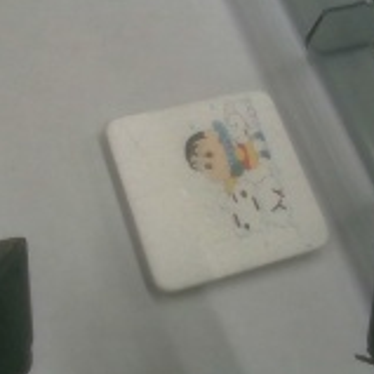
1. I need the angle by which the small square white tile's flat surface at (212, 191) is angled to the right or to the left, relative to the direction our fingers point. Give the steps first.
Normal (right, down, forward): (0.21, -0.38, -0.90)
Fingers: (-0.07, -0.22, 0.97)
Result: 10° right.
